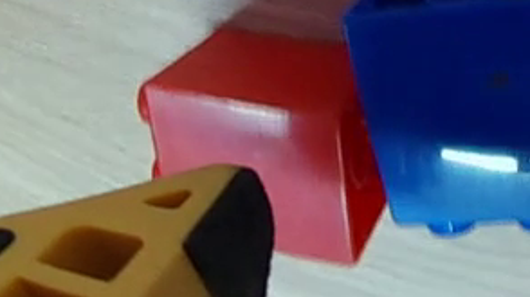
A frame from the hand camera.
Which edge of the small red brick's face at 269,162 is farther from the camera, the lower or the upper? Lower.
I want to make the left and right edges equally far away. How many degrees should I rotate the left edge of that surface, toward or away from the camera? Turn it 28° toward the camera.
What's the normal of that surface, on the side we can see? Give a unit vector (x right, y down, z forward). x=-0.43, y=0.42, z=-0.79
